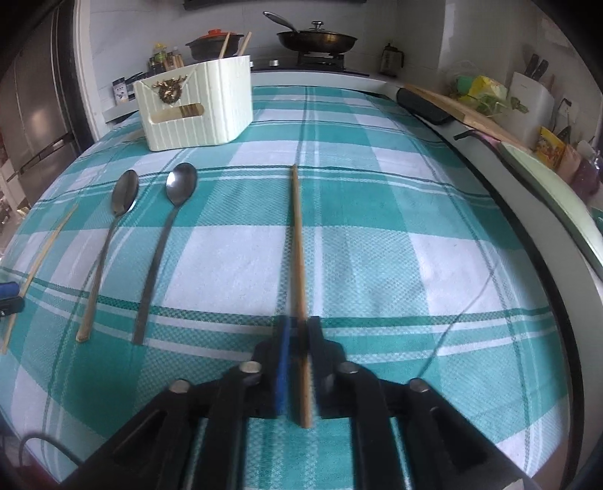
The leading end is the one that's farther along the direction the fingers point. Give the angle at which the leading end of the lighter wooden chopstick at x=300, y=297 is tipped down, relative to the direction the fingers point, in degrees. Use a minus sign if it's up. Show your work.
Ends: upper x=295, y=164; lower x=306, y=428
Axis, lower to upper (right, down, forward): x=-0.04, y=-0.73, z=0.68
Fingers: x=-0.02, y=-0.19, z=0.98
Result: -36
